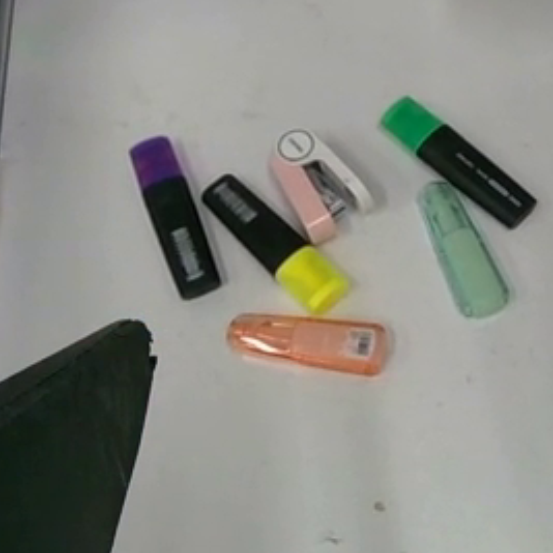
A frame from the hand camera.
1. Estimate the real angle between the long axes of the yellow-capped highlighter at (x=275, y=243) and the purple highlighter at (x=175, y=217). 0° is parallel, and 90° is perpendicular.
19 degrees
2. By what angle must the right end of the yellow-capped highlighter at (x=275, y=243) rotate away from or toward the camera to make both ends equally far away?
Turn it 30 degrees away from the camera
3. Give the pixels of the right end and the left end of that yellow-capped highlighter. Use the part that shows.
(x=336, y=304) and (x=213, y=182)
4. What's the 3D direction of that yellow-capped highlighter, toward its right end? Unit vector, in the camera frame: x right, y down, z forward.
x=0.62, y=0.63, z=-0.47
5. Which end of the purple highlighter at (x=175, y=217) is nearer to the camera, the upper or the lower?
Lower
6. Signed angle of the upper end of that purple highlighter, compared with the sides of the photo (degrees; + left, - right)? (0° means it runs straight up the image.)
21
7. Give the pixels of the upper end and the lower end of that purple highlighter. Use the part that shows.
(x=146, y=140) and (x=203, y=294)
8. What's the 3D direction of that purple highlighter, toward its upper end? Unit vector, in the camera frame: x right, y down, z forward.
x=-0.35, y=-0.83, z=0.42
